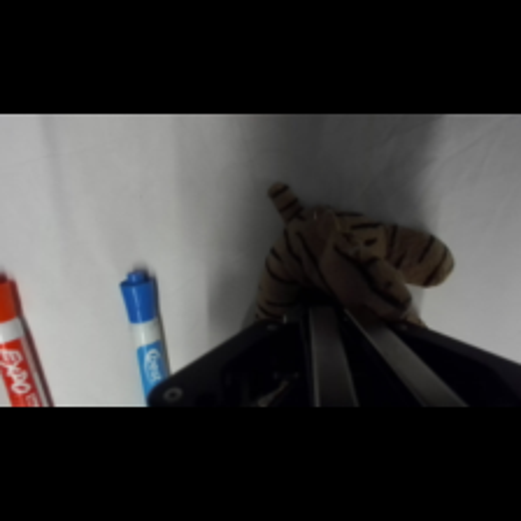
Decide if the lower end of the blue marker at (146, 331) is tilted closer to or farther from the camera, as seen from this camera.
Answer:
farther
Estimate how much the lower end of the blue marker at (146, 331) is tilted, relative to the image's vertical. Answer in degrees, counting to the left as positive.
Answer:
-12
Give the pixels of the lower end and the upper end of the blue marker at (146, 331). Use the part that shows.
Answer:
(159, 392) and (134, 272)
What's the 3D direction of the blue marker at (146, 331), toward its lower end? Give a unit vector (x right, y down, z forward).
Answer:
(0.10, 0.98, 0.20)
